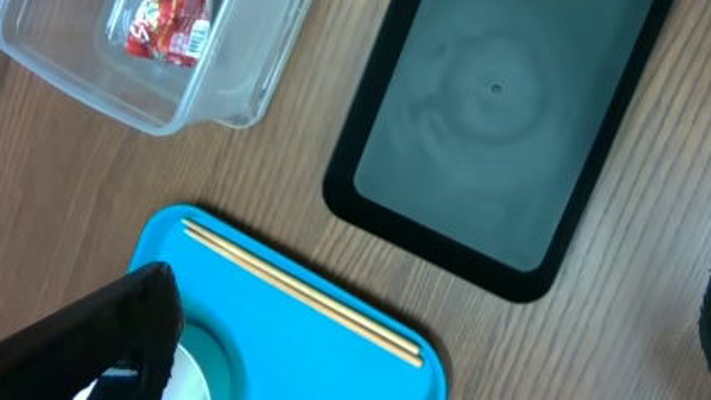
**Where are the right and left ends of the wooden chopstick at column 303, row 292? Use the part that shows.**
column 424, row 359 and column 180, row 223

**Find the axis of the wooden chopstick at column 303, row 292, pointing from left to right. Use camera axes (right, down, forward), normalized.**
[0.86, 0.43, -0.28]

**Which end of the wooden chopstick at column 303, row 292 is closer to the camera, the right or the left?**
the right end

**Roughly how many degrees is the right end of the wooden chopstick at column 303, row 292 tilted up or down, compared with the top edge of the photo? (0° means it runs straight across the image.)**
down by 29°

